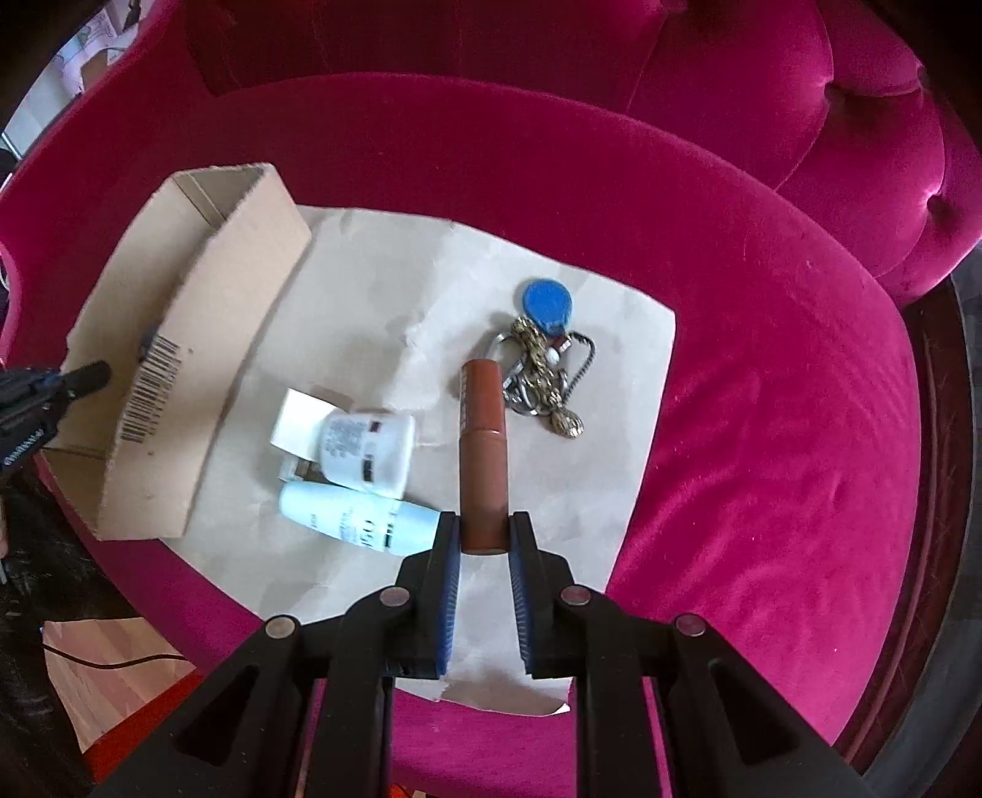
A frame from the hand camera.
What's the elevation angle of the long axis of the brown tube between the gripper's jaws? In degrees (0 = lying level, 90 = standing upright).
11°

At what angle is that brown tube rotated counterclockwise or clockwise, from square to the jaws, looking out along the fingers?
counterclockwise by 2°

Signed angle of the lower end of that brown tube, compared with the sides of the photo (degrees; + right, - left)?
2

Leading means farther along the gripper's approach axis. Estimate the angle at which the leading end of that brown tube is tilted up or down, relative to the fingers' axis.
up by 54°

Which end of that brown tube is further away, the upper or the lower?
the upper end

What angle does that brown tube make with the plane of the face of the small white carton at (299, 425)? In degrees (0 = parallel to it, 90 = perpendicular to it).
14°

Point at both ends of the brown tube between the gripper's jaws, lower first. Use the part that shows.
(484, 555) and (479, 359)

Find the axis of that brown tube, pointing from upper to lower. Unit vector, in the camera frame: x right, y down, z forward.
x=0.04, y=0.90, z=-0.43

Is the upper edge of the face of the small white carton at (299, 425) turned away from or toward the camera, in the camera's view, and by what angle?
away from the camera by 9°

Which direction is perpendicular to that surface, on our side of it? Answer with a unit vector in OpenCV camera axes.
x=0.03, y=-0.20, z=-0.98

